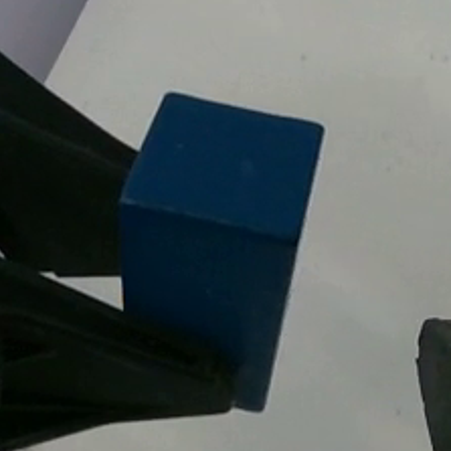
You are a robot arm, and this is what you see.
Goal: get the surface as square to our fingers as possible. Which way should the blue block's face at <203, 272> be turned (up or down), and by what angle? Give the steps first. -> Normal (right, down, forward): (-0.24, 0.66, -0.71)
Fingers: (0.00, -0.77, 0.64)
Result: turn it down by 8 degrees
